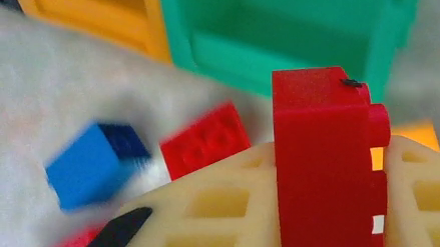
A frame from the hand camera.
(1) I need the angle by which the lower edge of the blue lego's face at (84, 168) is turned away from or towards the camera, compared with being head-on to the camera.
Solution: Towards by 1°.
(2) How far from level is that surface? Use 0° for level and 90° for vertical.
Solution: 0°.
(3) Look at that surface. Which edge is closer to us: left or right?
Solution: Right.
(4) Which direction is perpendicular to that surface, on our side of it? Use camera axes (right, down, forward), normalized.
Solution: x=-0.43, y=-0.06, z=-0.90
